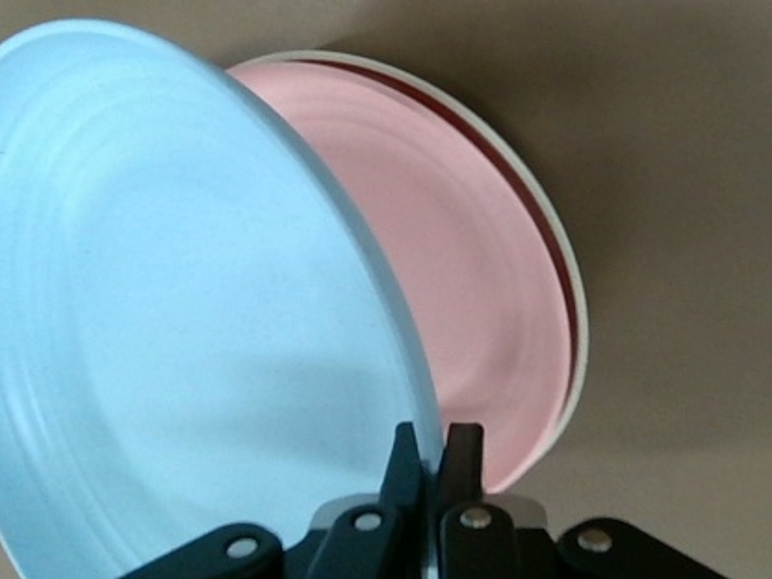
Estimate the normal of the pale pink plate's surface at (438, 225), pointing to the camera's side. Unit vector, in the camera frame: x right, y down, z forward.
(-0.50, 0.43, -0.75)

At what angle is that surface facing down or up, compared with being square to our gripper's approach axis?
down by 14 deg

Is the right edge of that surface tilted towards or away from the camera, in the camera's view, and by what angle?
towards the camera by 28 deg

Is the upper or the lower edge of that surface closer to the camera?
the upper edge

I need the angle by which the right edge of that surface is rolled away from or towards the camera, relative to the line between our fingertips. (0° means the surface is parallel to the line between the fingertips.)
towards the camera by 23 deg

